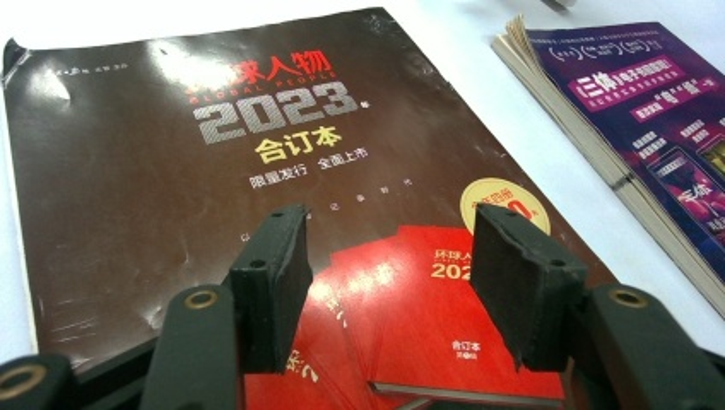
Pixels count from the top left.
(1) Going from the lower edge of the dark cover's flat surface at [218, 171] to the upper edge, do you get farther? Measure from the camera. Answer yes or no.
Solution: yes
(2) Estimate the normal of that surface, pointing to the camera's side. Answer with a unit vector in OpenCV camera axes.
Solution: (0.20, -0.53, -0.82)
